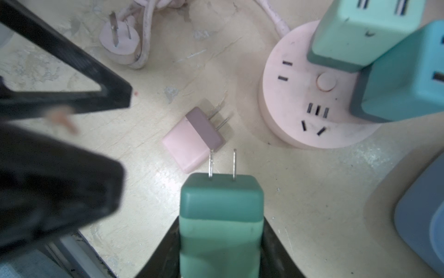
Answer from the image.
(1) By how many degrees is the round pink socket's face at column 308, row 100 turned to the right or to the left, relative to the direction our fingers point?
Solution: 9° to the left.
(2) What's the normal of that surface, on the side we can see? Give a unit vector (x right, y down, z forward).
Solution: (-0.11, -0.06, -0.99)
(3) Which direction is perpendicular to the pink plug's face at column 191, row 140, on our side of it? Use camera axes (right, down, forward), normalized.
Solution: (-0.13, -0.05, -0.99)
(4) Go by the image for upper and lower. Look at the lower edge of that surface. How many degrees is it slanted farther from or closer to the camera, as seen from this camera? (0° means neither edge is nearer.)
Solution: 2° closer to the camera.
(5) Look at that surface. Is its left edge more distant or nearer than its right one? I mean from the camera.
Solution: More distant.
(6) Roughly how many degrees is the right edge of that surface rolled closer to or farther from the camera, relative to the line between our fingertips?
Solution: 9° closer to the camera.
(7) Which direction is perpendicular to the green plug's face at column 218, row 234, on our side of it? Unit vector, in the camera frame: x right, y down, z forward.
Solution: (0.00, 0.04, -1.00)
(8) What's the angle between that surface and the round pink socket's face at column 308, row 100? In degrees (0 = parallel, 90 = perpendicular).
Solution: 9°.
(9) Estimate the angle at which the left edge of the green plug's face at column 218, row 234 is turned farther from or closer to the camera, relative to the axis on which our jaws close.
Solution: 2° farther from the camera.
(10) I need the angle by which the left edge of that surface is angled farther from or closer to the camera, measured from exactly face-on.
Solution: 2° farther from the camera.
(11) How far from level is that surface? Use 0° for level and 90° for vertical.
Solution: 9°.
